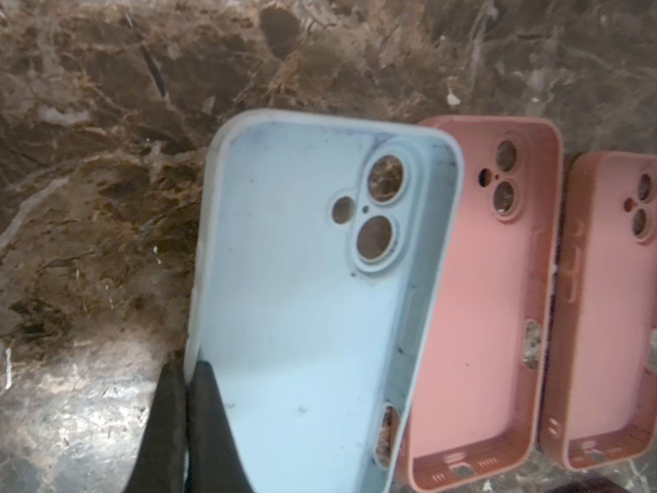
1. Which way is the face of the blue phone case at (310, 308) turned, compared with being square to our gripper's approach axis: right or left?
right
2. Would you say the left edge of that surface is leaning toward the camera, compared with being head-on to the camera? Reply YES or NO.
YES
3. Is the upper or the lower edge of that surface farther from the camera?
the lower edge
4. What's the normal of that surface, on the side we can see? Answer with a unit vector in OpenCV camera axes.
(0.59, 0.32, -0.74)
